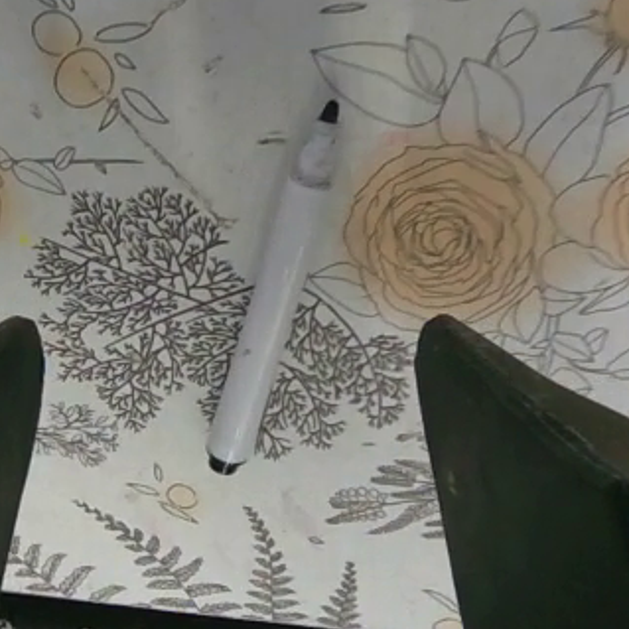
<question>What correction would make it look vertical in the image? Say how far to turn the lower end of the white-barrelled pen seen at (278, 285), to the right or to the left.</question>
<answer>turn it 16 degrees to the right</answer>
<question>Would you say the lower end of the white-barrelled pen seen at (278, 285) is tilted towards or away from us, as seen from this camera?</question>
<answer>away from us</answer>
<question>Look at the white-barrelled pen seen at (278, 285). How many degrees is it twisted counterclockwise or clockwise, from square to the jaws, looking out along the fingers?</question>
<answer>15 degrees clockwise</answer>
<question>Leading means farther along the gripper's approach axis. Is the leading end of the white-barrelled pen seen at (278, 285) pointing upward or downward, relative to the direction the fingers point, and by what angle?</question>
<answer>64 degrees upward</answer>
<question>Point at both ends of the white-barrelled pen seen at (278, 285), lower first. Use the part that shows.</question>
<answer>(222, 473) and (332, 101)</answer>
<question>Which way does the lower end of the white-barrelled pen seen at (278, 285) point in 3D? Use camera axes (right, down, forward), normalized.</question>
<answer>(-0.27, 0.84, 0.46)</answer>
